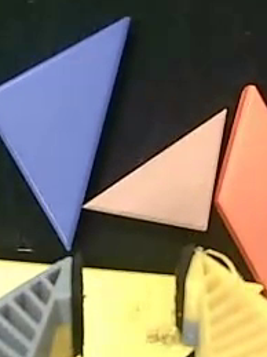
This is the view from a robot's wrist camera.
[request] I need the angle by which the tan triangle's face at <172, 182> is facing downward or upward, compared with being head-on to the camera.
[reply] 1° upward
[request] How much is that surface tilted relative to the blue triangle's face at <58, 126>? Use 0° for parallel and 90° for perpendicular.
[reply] 3°
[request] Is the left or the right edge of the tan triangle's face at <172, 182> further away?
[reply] the right edge
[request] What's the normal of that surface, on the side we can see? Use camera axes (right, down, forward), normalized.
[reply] (0.14, -0.03, -0.99)
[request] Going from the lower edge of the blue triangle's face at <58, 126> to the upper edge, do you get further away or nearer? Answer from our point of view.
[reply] further away
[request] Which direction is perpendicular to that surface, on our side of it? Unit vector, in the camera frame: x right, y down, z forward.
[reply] (0.11, -0.07, -0.99)
